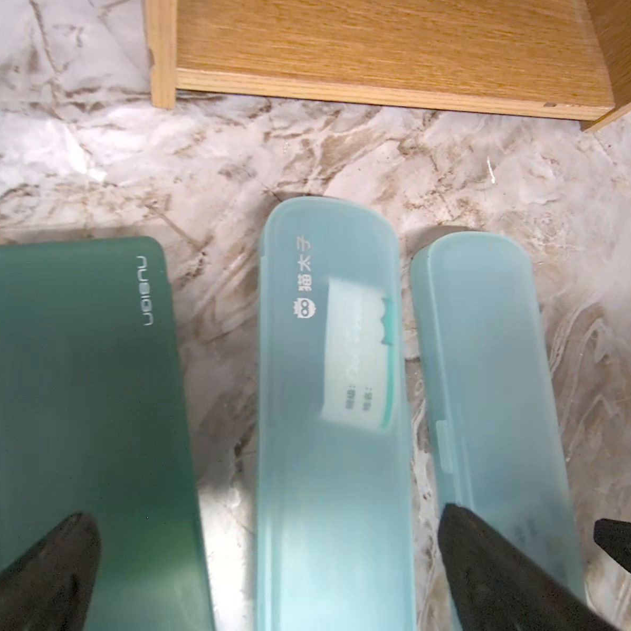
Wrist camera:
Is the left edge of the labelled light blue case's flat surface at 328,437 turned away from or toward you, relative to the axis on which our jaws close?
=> Toward.
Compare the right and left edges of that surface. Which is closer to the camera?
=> Left.
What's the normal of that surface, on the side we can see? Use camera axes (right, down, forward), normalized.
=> [0.40, -0.15, -0.90]
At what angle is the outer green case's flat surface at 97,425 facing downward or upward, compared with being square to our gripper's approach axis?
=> 36° up.
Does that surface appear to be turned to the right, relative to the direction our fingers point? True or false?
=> True.
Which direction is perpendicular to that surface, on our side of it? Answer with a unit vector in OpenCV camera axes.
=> [0.39, -0.18, -0.90]
